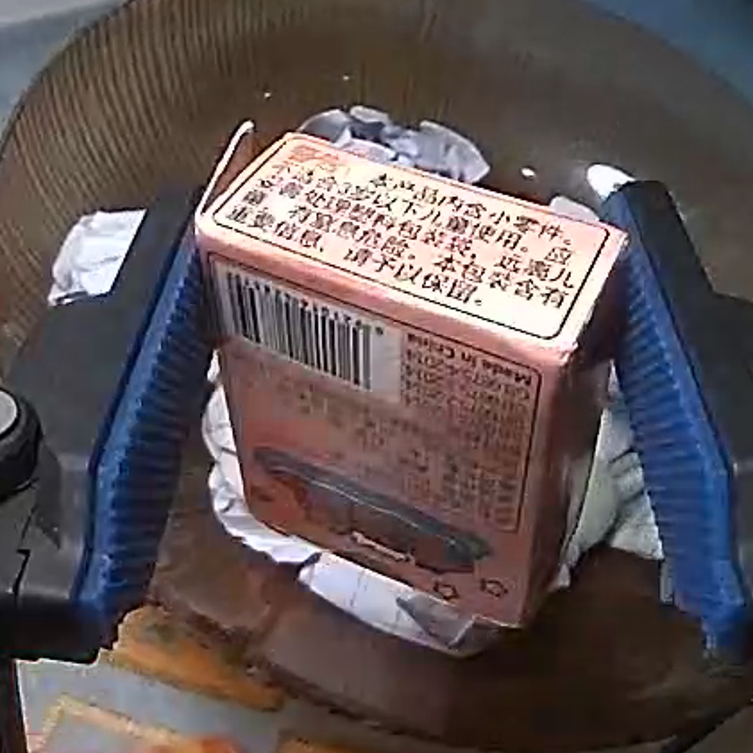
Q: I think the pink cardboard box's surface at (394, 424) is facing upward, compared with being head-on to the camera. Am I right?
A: no
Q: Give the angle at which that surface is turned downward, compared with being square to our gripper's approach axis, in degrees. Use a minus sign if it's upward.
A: 11
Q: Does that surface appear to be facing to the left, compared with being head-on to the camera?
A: yes
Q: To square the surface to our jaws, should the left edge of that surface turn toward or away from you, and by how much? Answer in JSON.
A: {"turn": "toward", "degrees": 22}
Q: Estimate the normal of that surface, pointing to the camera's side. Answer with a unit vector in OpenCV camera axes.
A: x=-0.39, y=0.70, z=-0.60
